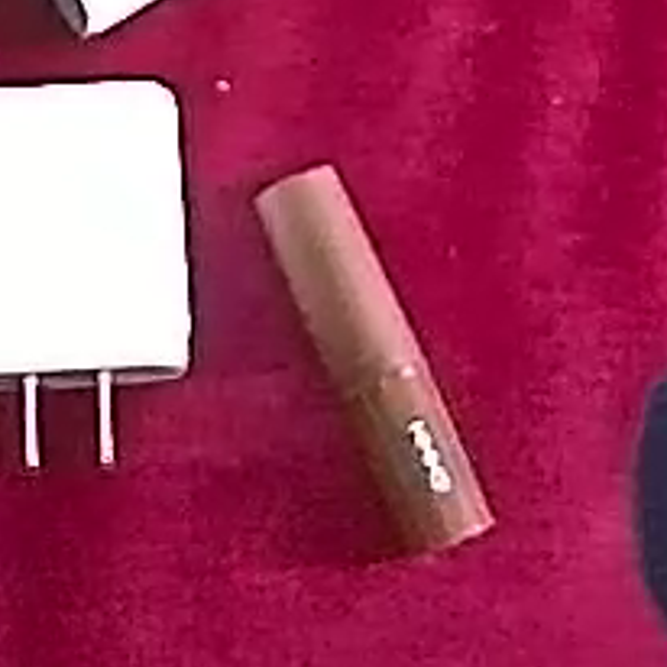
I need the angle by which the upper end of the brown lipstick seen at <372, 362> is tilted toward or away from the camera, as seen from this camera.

away from the camera by 5°

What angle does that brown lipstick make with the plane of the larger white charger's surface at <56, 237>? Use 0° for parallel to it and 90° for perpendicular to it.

2°

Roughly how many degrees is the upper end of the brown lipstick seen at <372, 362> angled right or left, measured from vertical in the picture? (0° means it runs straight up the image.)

left by 24°

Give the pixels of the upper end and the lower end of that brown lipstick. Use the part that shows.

<287, 174> and <455, 550>

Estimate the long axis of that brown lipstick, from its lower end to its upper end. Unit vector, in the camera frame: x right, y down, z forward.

[-0.41, -0.91, 0.11]

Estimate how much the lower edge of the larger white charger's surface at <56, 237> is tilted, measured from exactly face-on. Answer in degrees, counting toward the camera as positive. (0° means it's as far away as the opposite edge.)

11

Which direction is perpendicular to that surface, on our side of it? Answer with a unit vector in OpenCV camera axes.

[0.15, -0.15, -0.98]

